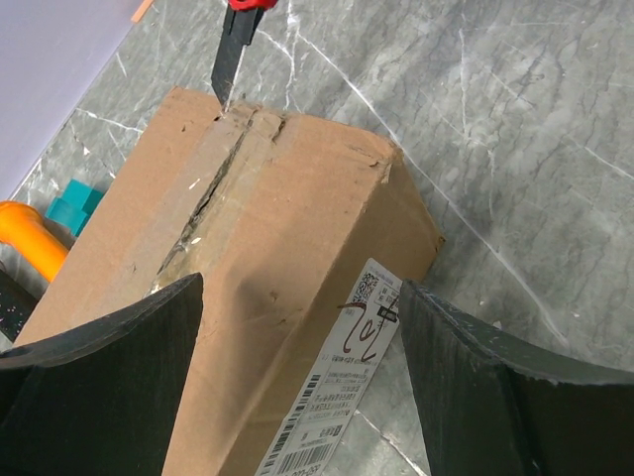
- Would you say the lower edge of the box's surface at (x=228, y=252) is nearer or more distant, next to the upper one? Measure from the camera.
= nearer
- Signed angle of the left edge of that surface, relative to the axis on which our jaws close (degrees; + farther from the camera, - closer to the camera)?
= 25
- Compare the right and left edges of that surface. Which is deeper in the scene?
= the left edge
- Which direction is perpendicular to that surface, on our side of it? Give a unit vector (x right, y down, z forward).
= [-0.42, -0.34, -0.84]
